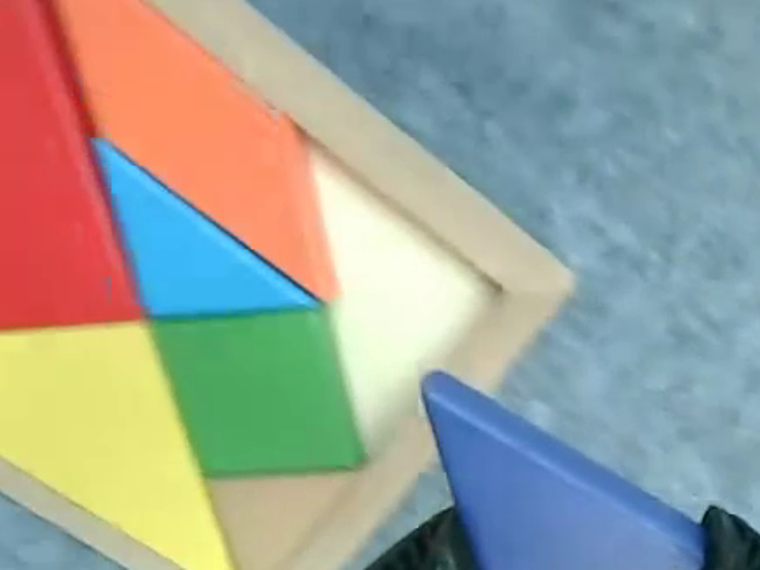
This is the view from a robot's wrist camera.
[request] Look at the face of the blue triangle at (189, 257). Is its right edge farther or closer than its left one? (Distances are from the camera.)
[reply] Closer
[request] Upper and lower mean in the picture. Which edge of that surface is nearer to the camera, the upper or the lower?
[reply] Upper
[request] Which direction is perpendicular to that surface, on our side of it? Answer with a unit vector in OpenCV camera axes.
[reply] (-0.24, 0.29, -0.93)
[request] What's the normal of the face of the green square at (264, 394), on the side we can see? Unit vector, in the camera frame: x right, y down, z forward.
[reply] (-0.23, 0.28, -0.93)
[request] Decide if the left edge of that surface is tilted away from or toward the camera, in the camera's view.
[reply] Away
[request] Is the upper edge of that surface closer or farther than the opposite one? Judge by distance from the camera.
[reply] Closer
